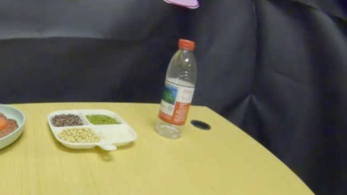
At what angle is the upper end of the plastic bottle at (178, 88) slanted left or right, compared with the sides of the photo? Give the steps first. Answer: Ends: upper (186, 39); lower (165, 137)
Result: 12° right
